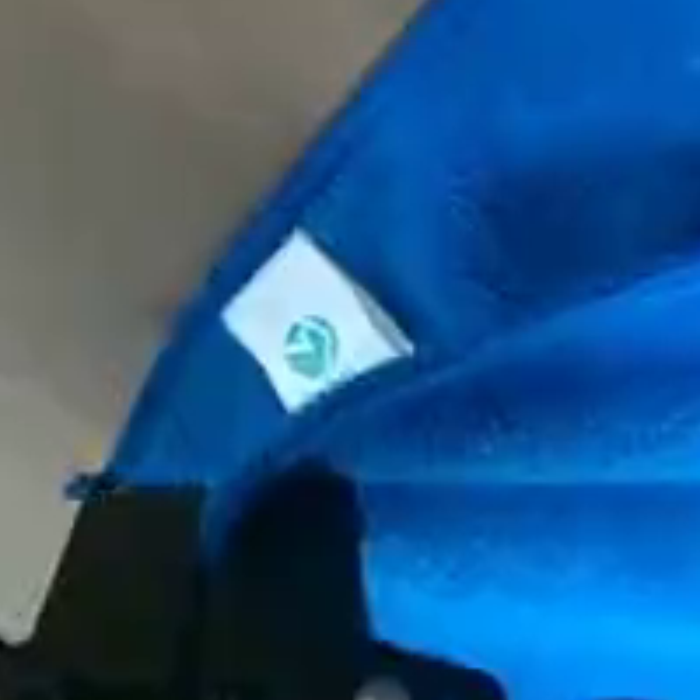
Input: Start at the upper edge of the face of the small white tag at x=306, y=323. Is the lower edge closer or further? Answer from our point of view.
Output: Further.
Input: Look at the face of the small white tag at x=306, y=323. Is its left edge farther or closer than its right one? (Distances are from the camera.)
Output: Farther.
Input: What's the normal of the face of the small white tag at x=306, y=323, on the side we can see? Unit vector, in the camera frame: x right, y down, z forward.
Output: [-0.10, 0.54, -0.84]
